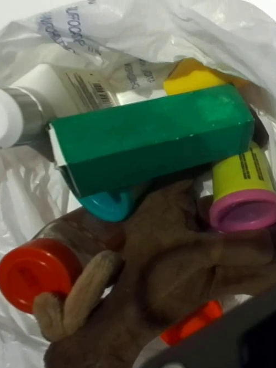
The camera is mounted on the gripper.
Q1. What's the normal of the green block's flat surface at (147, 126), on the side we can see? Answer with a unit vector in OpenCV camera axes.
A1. [-0.05, -0.49, -0.87]

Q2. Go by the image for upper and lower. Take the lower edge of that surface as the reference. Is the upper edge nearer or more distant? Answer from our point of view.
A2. More distant.

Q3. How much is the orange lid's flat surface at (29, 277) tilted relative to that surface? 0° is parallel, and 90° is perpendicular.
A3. 40 degrees.

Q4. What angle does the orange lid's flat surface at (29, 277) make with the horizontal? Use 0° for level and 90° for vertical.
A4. 6 degrees.

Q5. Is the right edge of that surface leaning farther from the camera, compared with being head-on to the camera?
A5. No.

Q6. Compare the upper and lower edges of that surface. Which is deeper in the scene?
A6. Lower.

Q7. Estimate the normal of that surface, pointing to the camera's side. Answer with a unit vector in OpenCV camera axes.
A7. [-0.36, 0.13, -0.92]

